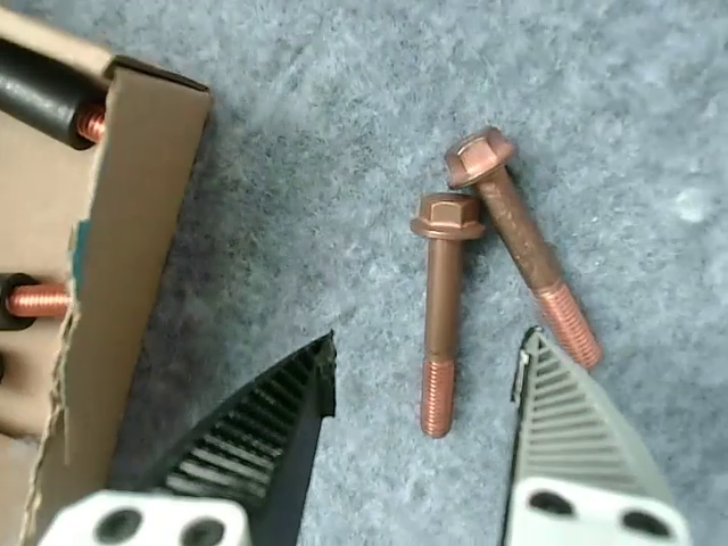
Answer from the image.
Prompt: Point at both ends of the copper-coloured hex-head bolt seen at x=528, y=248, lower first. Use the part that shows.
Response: x=594, y=365 and x=465, y=137

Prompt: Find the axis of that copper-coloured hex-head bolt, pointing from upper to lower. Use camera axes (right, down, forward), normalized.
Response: (0.54, 0.79, 0.28)

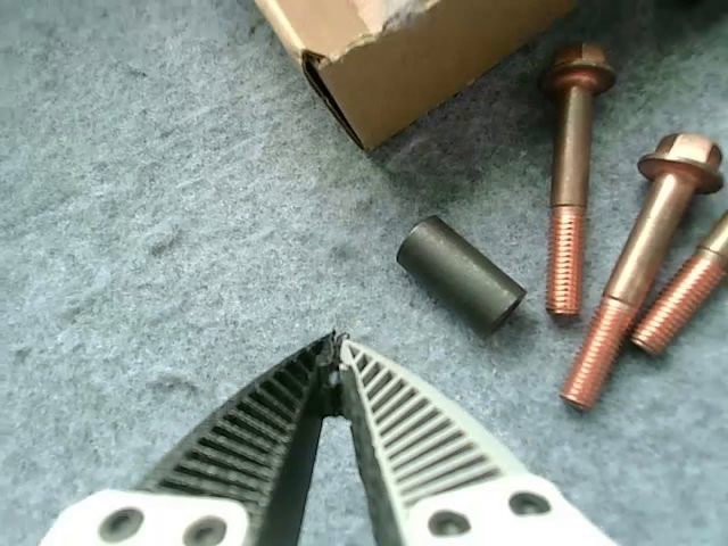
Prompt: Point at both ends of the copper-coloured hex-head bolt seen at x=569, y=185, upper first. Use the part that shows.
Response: x=577, y=43 and x=562, y=314

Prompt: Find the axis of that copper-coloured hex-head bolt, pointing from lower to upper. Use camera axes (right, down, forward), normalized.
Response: (0.10, -0.99, 0.11)

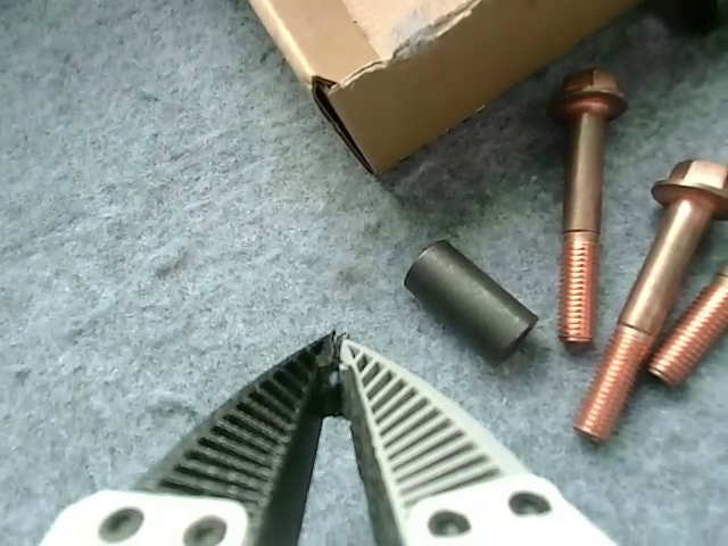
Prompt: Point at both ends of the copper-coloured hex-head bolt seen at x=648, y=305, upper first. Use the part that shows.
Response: x=711, y=162 and x=588, y=437

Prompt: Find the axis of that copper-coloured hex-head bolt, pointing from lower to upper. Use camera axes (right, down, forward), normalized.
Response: (0.42, -0.91, 0.02)

